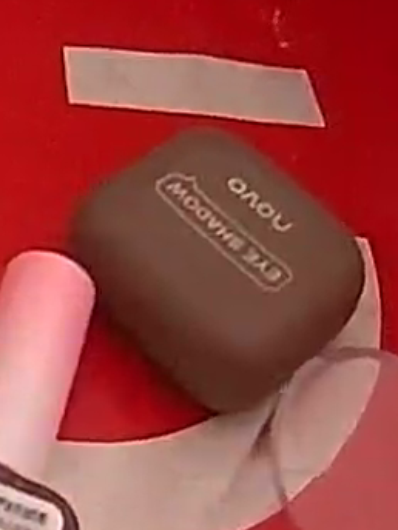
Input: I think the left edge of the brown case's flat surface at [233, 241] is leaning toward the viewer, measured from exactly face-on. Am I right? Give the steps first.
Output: Normal (right, down, forward): x=0.23, y=-0.65, z=-0.72
Result: Yep
